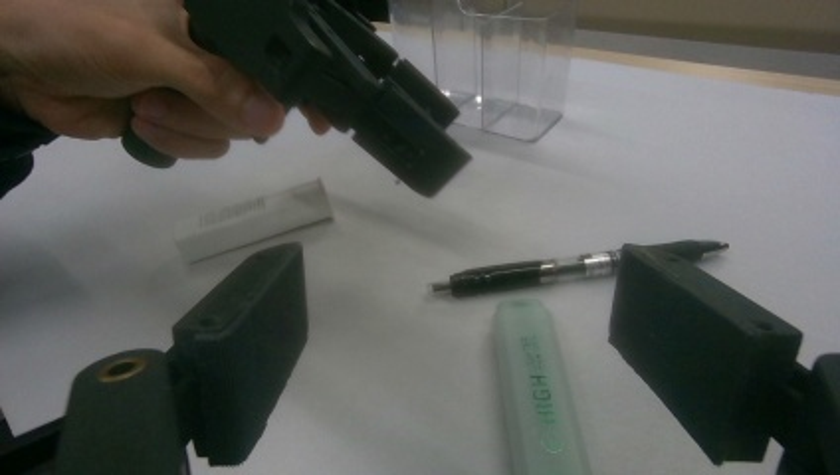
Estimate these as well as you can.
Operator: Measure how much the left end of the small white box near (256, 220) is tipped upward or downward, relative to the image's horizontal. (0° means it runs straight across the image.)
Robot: 18° down
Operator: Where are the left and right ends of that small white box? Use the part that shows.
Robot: (176, 246) and (328, 198)
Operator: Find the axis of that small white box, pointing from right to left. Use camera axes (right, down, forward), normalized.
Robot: x=-0.93, y=0.32, z=-0.20
